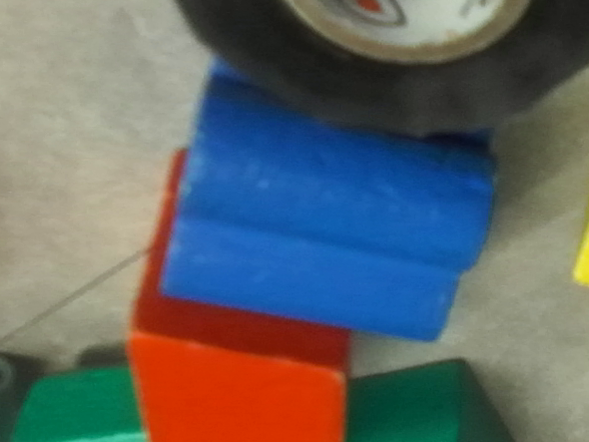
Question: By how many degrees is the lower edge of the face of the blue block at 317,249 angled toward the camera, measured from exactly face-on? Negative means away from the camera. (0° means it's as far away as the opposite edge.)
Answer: -47

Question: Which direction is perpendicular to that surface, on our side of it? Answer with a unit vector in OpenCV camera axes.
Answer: [-0.14, 0.70, -0.70]

